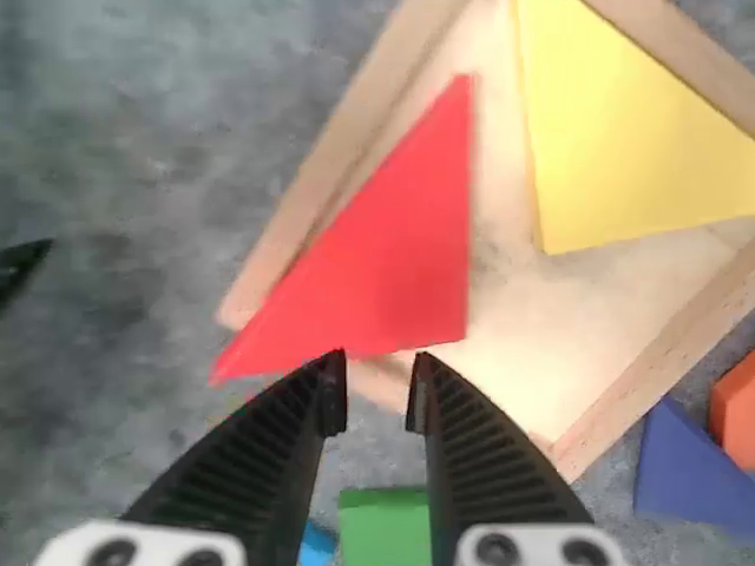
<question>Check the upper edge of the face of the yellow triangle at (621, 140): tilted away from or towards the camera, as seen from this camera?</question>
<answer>Towards the camera.</answer>
